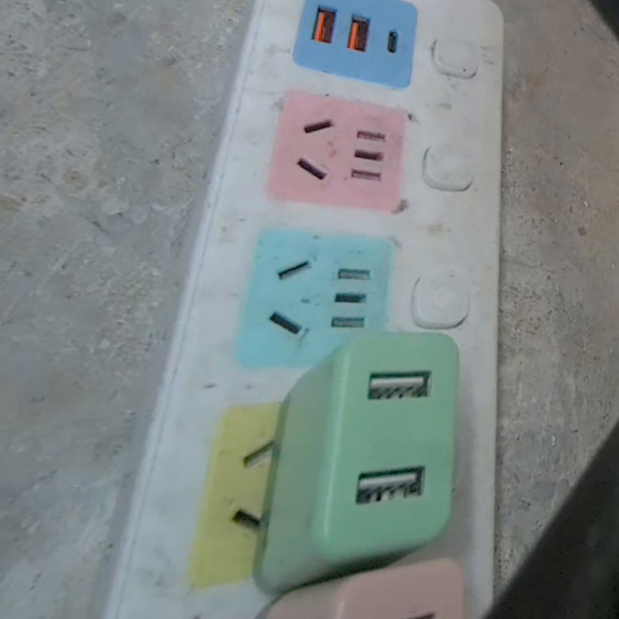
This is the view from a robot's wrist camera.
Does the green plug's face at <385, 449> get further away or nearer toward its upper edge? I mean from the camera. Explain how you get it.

Normal (right, down, forward): x=0.19, y=-0.28, z=-0.94
Result: further away

